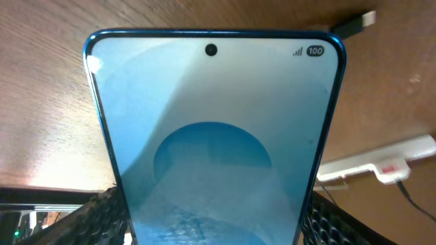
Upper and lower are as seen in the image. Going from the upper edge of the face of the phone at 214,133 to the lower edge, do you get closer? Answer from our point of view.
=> Nope.
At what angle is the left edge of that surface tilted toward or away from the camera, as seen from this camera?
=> Away by 3°.
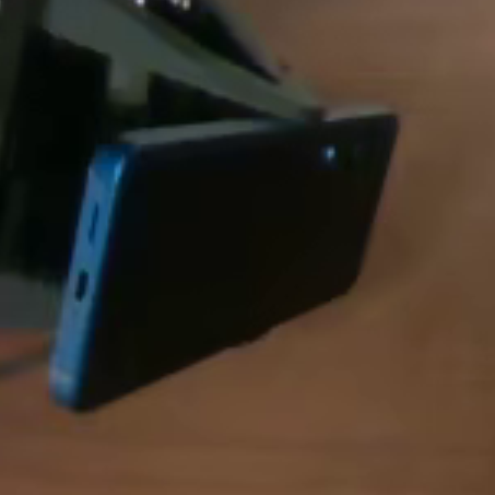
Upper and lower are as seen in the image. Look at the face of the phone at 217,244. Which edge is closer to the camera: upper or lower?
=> Upper.
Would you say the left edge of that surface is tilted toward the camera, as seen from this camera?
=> Yep.
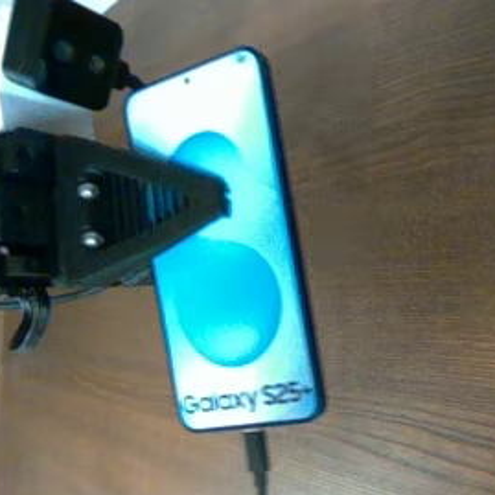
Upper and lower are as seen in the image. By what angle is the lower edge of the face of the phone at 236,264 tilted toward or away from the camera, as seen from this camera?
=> 0°.
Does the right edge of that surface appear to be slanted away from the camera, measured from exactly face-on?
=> Nope.
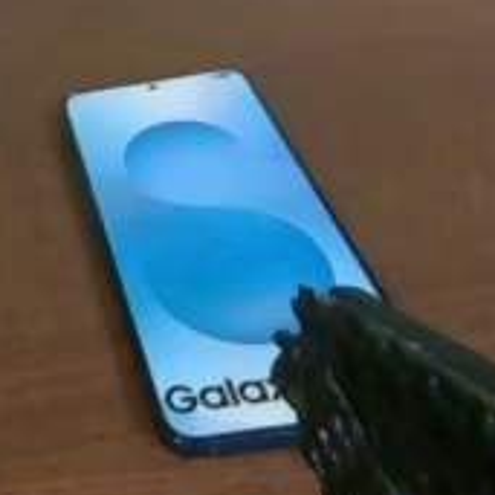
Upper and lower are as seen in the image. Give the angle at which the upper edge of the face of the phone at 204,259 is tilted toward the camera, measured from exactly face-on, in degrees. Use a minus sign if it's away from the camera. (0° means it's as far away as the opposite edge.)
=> -43
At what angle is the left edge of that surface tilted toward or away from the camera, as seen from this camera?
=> Toward by 3°.
